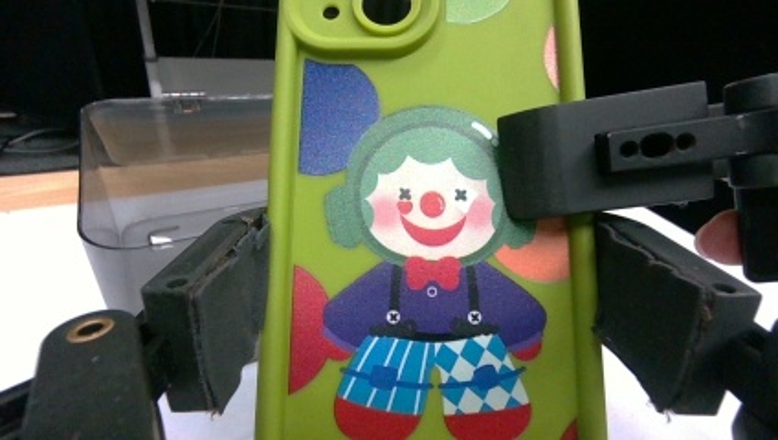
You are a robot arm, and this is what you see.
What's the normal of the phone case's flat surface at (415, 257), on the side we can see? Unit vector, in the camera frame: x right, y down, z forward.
[0.01, -0.16, -0.99]
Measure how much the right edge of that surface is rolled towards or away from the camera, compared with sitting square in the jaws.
away from the camera by 1°
